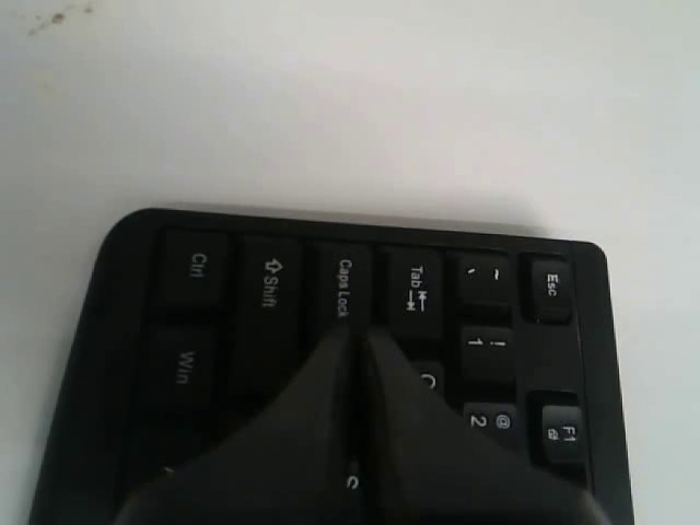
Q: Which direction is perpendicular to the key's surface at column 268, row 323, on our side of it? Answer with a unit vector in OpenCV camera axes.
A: x=0.15, y=-0.26, z=-0.96
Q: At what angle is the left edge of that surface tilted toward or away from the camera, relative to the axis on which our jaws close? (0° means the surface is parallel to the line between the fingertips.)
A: 7 deg toward
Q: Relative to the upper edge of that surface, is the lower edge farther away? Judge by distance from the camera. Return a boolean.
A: false
